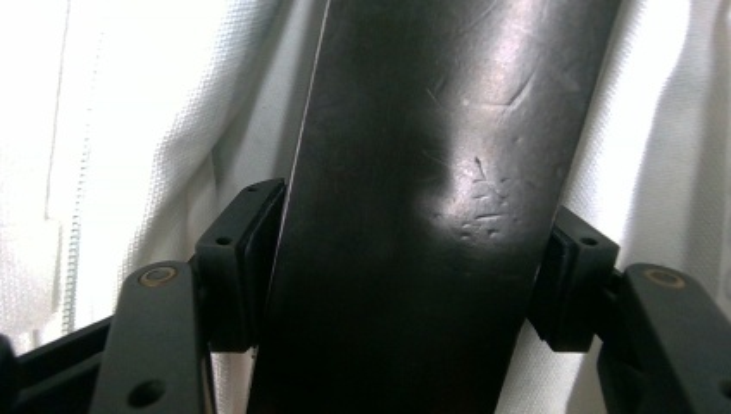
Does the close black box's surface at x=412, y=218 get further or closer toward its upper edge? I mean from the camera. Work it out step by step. Normal (right, down, forward): x=-0.03, y=0.14, z=-0.99
Result: closer
